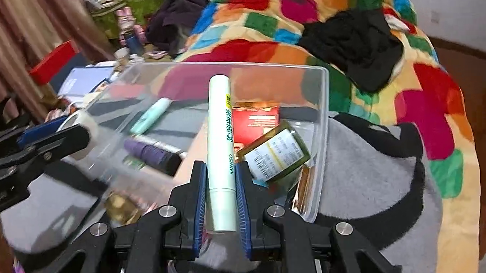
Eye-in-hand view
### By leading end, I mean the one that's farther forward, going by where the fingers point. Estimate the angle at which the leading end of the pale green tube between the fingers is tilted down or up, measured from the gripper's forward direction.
Up by 33°

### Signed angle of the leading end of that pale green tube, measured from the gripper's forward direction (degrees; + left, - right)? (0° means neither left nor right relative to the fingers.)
2

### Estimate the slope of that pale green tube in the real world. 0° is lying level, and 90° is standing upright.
9°

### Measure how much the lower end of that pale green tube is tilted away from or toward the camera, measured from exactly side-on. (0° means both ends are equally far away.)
Toward the camera by 36°

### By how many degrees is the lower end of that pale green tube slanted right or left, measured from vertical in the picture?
Right by 2°

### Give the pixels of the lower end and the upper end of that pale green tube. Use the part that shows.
223,232 and 217,74

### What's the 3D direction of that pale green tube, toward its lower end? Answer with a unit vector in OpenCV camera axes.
[0.10, 0.81, -0.58]

